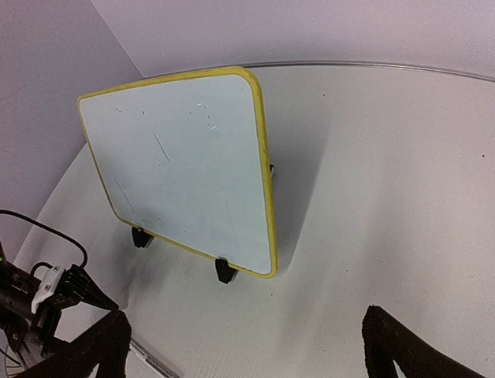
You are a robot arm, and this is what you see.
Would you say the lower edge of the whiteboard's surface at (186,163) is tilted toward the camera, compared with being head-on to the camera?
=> Nope
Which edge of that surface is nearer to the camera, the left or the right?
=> Right
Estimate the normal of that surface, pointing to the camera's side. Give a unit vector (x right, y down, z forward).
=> (-0.50, 0.48, -0.72)
